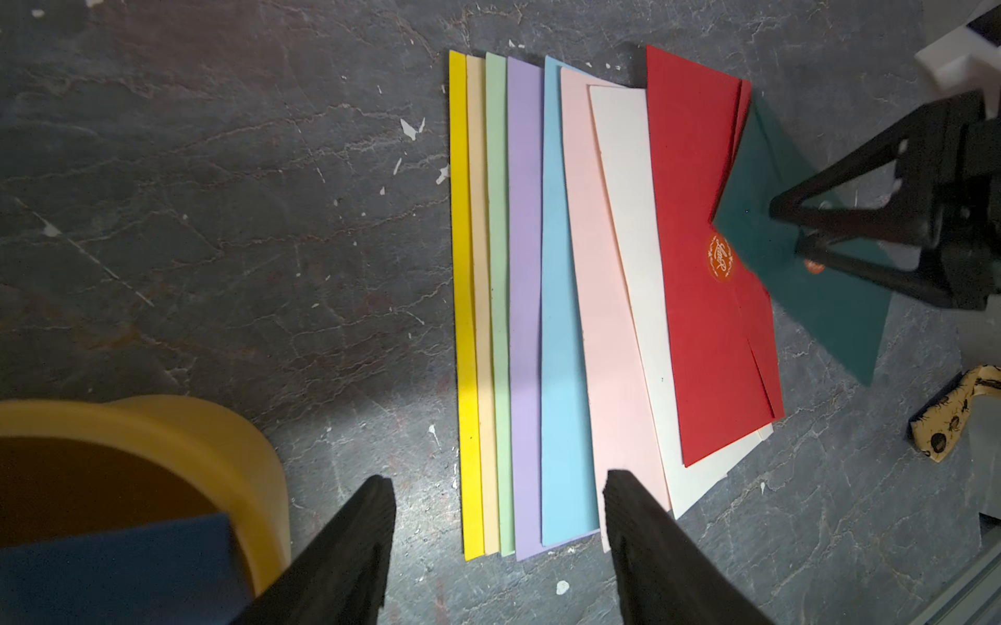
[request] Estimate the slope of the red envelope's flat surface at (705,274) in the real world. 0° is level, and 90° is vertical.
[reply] 1 degree
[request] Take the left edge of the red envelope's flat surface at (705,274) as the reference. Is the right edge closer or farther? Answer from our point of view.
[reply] Farther
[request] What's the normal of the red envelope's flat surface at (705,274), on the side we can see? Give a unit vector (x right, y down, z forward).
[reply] (0.37, -0.01, -0.93)
